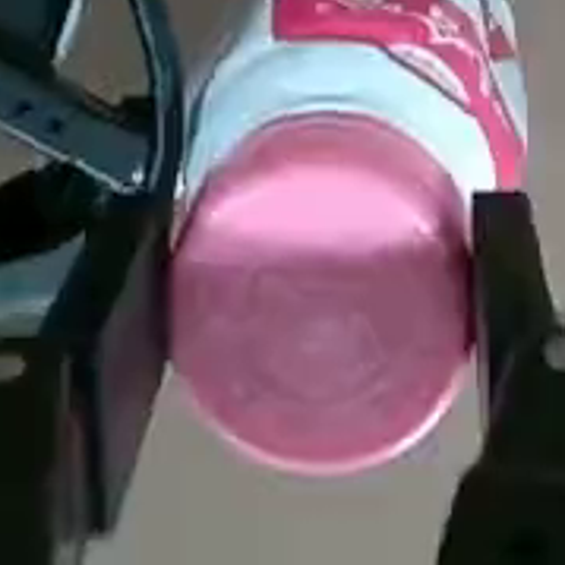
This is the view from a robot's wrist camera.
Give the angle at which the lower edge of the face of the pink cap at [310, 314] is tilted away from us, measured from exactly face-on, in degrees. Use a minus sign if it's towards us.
19
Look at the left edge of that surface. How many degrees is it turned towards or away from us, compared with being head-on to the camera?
5 deg away from us
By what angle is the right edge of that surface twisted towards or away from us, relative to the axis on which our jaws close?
0 deg
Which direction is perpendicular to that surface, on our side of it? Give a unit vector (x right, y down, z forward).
[-0.10, 0.30, -0.95]
